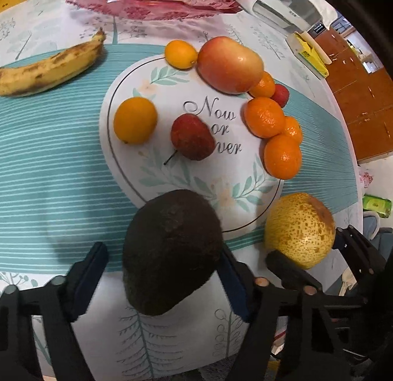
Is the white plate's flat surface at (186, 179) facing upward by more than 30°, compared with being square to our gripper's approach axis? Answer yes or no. No.
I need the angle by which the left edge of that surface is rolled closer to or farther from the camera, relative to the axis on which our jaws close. 12° closer to the camera.
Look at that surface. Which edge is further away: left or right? The right edge.
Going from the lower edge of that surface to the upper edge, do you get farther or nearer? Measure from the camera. Farther.
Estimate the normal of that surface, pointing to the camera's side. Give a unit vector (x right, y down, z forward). (0.42, -0.15, -0.90)
